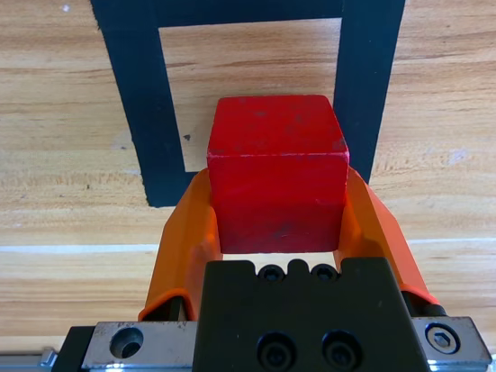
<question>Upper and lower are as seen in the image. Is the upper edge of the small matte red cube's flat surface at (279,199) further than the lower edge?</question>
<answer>no</answer>
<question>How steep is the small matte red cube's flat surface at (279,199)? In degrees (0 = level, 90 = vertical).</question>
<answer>1°</answer>
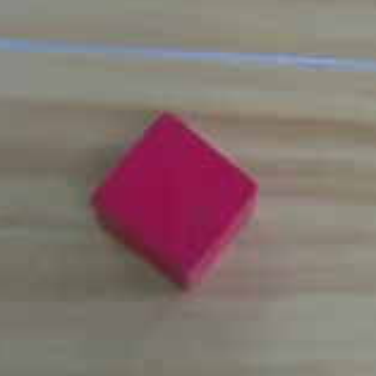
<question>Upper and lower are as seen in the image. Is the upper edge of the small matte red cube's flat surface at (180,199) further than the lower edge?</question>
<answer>yes</answer>
